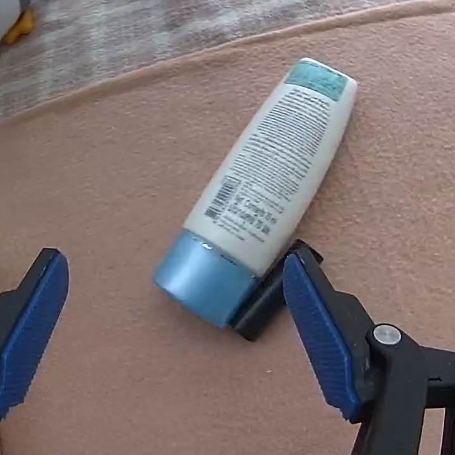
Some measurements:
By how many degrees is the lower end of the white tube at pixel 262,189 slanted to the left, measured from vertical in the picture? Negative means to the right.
29
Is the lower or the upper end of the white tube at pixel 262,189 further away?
Upper.
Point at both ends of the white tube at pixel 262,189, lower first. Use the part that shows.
189,309 and 327,64
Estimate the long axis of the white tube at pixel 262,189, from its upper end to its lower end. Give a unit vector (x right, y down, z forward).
[-0.50, 0.85, -0.13]
